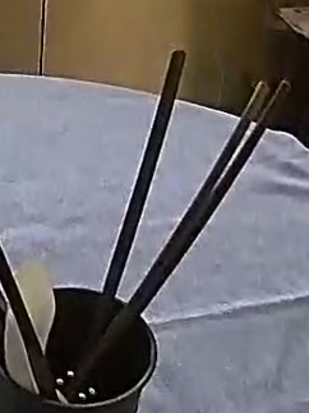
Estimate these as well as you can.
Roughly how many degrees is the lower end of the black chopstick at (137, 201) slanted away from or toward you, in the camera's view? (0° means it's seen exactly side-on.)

away by 3°

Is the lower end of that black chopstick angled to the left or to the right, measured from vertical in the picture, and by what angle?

left by 17°

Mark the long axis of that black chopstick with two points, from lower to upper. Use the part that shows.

(86, 351) and (178, 48)

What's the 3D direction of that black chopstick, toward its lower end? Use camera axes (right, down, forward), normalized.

(-0.30, 0.95, 0.06)

